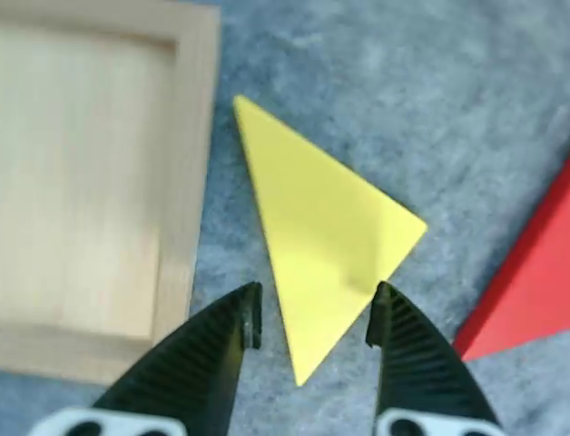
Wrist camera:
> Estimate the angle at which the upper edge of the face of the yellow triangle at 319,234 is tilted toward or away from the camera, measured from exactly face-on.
toward by 16 degrees
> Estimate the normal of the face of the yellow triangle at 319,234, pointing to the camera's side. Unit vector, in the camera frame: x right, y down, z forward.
[0.03, 0.24, -0.97]
